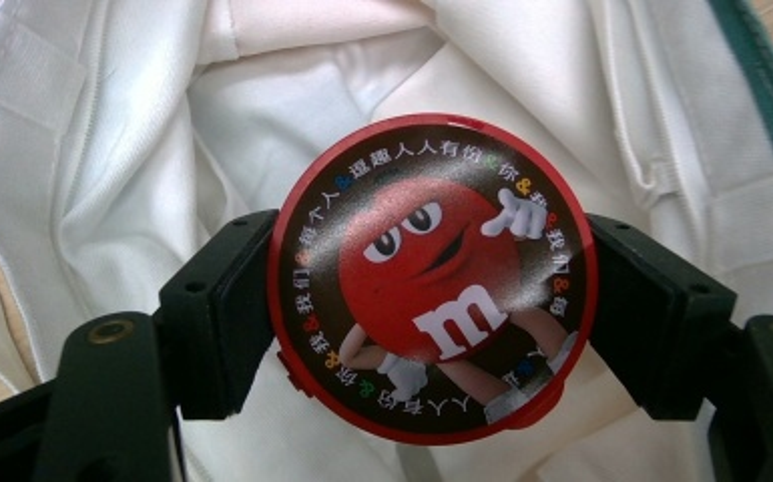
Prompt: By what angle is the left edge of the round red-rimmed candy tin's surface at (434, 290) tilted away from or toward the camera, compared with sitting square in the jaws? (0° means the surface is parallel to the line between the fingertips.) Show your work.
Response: Normal (right, down, forward): x=-0.03, y=-0.07, z=-1.00
Line between the fingertips: x=1.00, y=0.00, z=-0.03
Result: 0°

